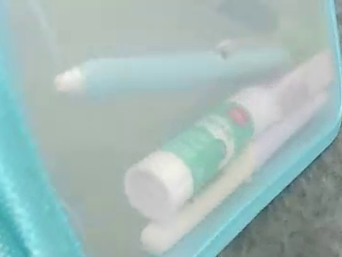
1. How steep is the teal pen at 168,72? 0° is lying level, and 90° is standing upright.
17°
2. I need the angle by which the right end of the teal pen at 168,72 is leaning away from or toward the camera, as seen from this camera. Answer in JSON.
{"direction": "away", "degrees": 39}
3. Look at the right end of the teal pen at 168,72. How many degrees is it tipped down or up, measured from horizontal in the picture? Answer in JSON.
{"direction": "up", "degrees": 8}
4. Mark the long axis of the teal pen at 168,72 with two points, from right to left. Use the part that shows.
288,56 and 55,87
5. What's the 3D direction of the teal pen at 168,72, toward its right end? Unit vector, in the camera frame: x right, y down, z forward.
[0.80, -0.16, 0.58]
